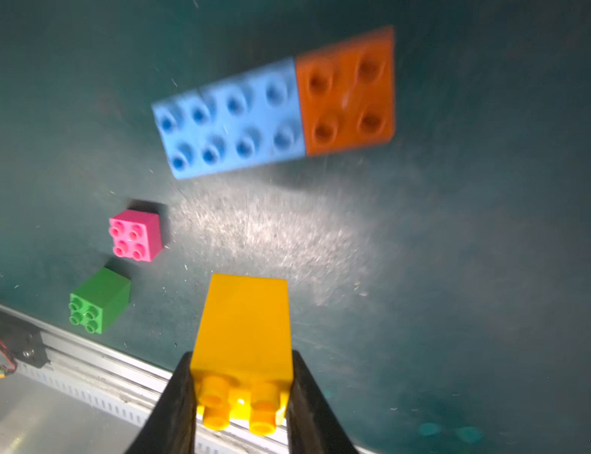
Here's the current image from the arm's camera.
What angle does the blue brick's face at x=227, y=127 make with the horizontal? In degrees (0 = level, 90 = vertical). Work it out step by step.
Normal (right, down, forward): x=-0.07, y=0.43, z=-0.90
Up: x=-0.07, y=0.40, z=-0.91
Result: 2°
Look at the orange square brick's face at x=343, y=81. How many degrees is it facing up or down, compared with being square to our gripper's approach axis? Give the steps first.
Normal (right, down, forward): x=-0.04, y=0.38, z=-0.92
Fingers: x=-0.21, y=-0.46, z=0.87
Result: up by 4°
